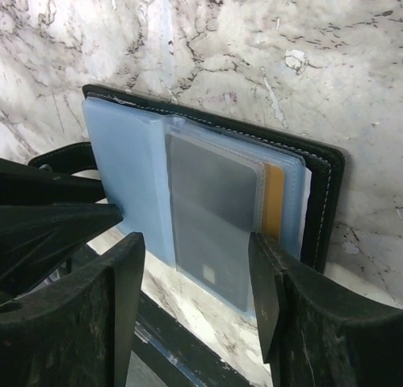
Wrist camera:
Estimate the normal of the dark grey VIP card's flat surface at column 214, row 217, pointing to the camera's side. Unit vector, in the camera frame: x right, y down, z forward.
(-0.67, 0.42, -0.61)
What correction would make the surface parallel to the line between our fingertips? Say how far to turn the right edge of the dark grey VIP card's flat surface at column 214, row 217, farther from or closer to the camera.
turn it 42° farther from the camera
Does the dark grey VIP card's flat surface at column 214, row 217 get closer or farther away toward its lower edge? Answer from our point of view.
farther away
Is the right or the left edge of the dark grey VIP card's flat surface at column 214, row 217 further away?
left
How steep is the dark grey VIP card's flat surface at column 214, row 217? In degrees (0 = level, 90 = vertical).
0°
